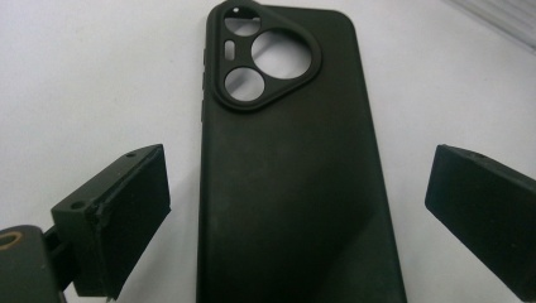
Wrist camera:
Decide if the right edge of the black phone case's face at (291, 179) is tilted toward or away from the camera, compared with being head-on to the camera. away
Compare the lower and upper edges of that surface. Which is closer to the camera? lower
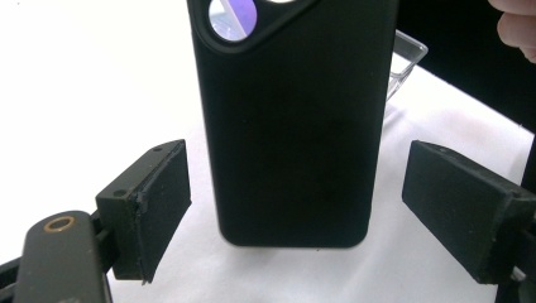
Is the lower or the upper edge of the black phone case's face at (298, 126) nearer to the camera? upper
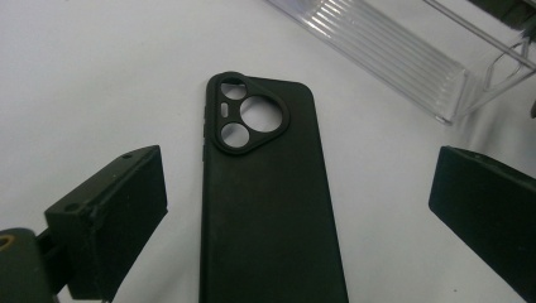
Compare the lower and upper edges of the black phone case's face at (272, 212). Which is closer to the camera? lower
